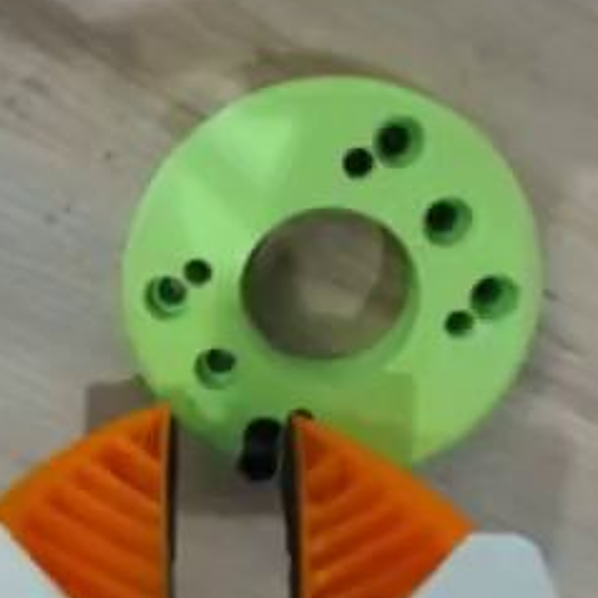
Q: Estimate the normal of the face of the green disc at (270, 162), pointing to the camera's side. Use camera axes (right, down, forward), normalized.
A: [0.04, 0.22, -0.97]
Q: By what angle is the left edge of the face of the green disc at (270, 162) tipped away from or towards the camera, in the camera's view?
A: towards the camera by 1°
